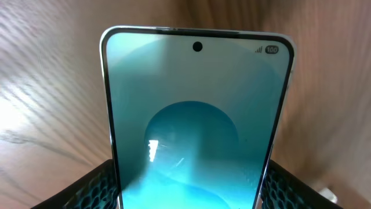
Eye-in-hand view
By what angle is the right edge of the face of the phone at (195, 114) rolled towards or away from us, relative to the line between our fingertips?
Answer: 2° towards us.
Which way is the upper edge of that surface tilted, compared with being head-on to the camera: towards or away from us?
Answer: Towards us.
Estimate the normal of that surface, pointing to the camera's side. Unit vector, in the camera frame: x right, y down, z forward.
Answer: x=-0.04, y=0.34, z=-0.94
